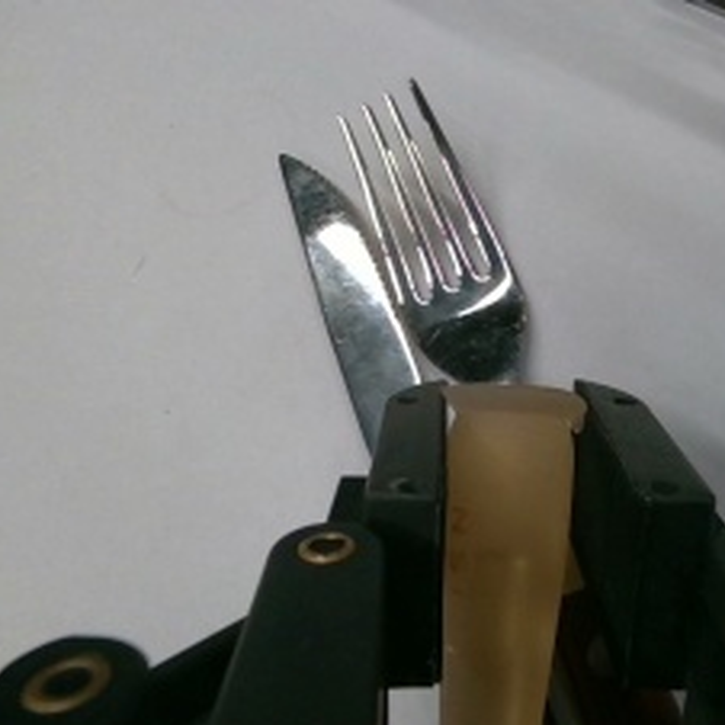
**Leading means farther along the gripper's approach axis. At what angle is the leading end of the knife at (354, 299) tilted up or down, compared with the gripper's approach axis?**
45° up.

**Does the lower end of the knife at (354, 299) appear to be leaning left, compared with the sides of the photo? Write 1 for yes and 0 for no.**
0

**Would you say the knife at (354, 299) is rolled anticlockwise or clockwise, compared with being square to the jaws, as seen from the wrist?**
Anticlockwise.

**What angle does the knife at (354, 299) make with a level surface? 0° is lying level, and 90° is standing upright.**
0°.

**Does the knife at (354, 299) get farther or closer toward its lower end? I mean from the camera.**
Closer.

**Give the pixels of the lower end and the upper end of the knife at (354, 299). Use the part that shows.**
(404, 441) and (301, 148)

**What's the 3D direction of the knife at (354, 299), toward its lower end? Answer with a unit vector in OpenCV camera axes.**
[0.28, 0.82, -0.49]

